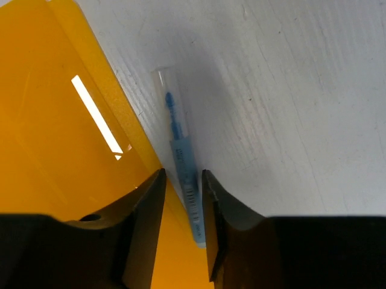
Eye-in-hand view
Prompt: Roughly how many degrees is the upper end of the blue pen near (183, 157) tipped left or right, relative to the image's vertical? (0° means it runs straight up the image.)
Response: left by 11°

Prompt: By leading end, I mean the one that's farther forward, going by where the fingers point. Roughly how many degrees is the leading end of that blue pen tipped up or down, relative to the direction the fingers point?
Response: up by 58°

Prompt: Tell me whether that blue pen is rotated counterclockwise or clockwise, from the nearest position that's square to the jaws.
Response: counterclockwise

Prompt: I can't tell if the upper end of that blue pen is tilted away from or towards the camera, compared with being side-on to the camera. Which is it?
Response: towards

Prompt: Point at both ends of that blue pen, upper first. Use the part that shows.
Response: (165, 68) and (202, 247)

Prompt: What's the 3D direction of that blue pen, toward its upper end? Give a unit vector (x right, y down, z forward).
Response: x=-0.17, y=-0.94, z=-0.30

